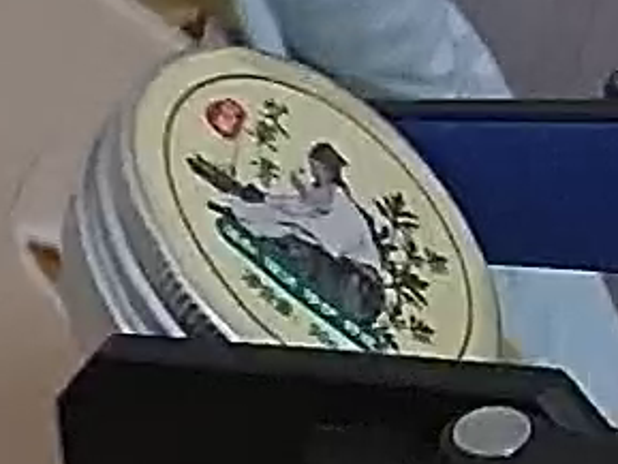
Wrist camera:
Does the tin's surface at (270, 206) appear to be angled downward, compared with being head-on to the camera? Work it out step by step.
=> Normal (right, down, forward): x=0.52, y=-0.60, z=-0.60
Result: No.
